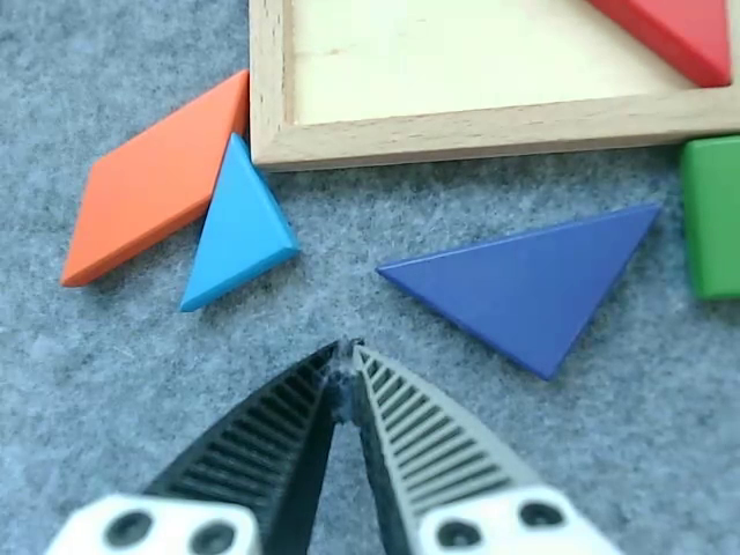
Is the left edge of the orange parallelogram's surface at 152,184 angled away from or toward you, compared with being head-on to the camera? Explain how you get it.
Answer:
Normal (right, down, forward): (-0.18, -0.07, -0.98)
Result: away
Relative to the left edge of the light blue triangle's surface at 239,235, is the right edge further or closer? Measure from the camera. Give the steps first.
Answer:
Normal (right, down, forward): (-0.17, -0.06, -0.98)
Result: closer
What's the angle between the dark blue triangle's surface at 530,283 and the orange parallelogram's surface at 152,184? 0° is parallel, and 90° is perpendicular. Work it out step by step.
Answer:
Normal (right, down, forward): (-0.17, -0.07, -0.98)
Other normal: (-0.18, -0.07, -0.98)
Result: 0 degrees
